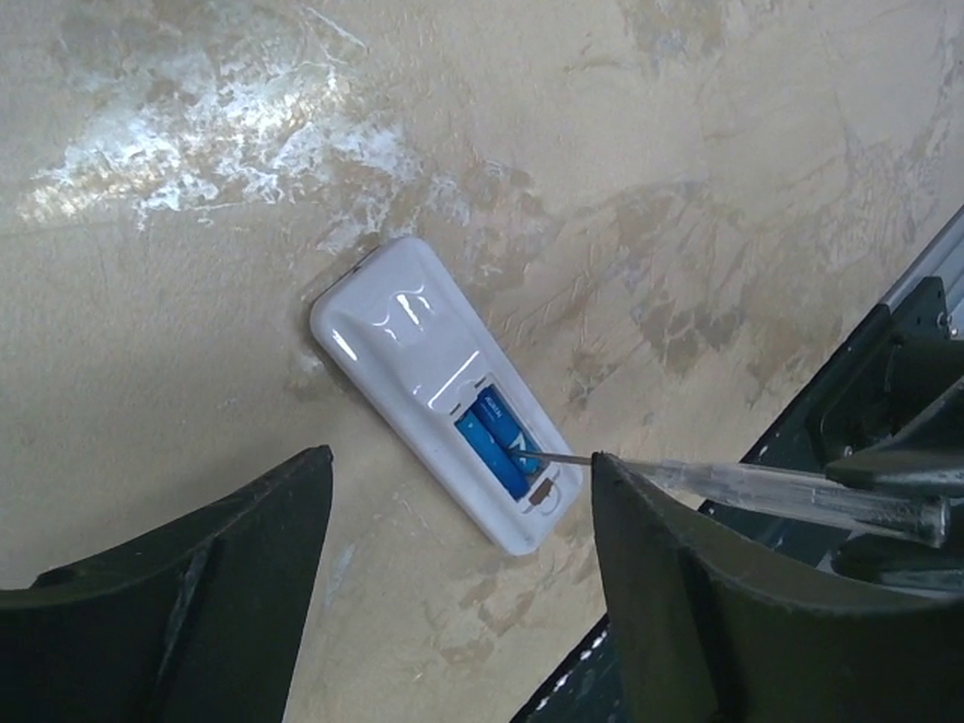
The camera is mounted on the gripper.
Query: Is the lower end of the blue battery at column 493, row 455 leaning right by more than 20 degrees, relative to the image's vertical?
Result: Yep
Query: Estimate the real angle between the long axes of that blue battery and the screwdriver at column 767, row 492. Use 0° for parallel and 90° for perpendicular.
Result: 85 degrees
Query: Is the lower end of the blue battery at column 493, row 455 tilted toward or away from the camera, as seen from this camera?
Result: Away
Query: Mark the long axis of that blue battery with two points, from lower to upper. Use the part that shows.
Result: column 524, row 495 and column 462, row 416
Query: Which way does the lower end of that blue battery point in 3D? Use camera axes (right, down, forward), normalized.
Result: (0.53, 0.74, 0.41)
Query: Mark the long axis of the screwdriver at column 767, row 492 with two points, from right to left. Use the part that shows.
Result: column 948, row 527 and column 622, row 464
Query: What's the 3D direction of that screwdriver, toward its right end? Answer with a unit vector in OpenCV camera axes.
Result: (0.68, 0.04, -0.73)
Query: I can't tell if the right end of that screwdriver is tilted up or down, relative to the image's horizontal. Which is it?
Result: Down
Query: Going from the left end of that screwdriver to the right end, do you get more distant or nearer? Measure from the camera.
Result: Nearer
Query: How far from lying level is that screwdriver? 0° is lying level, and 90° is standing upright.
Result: 80 degrees
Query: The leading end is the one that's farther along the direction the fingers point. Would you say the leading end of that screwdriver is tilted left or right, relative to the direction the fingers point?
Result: Left
